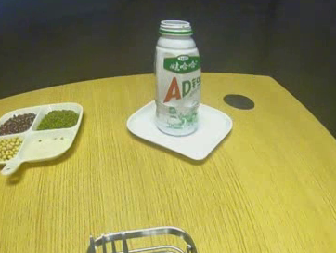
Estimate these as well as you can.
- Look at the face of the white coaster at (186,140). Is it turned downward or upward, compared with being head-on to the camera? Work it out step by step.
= Normal (right, down, forward): (-0.01, -0.79, -0.62)
Result: Up.
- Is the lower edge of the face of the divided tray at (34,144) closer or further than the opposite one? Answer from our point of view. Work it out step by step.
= Normal (right, down, forward): (0.07, -0.80, -0.60)
Result: Closer.
